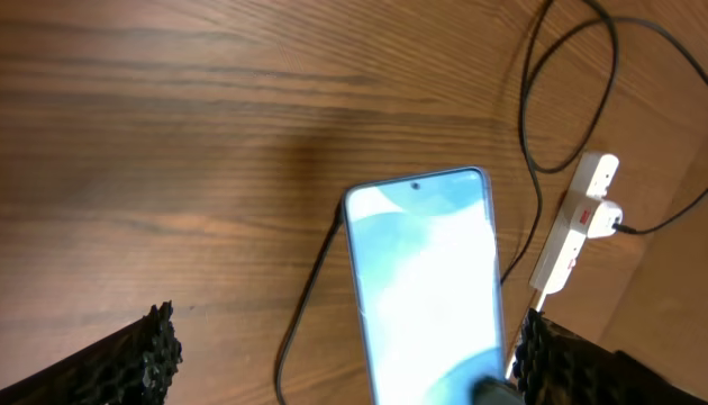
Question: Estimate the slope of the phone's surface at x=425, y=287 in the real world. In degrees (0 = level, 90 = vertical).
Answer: 33°

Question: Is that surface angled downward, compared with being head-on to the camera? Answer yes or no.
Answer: yes

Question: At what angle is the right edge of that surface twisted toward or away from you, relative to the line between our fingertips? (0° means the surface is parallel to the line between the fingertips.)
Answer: away from me by 1°

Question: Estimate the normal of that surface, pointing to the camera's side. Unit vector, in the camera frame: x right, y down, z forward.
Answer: (0.04, 0.14, -0.99)

